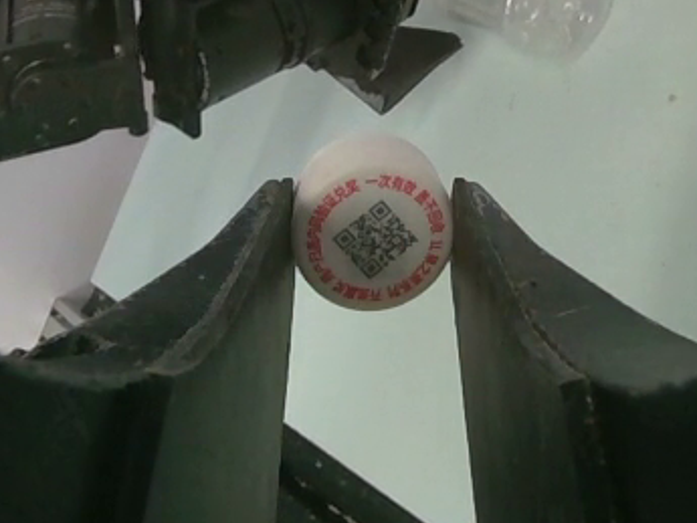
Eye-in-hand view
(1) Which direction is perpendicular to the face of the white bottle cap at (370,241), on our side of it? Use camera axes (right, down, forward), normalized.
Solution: [0.03, 0.40, -0.91]
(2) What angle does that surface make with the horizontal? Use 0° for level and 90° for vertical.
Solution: 62 degrees.
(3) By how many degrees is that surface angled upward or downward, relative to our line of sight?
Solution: 22 degrees down.
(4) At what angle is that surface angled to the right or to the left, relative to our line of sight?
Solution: 3 degrees right.
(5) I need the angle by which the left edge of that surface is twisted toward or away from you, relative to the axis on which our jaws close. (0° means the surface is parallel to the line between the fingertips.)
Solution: 4 degrees toward.
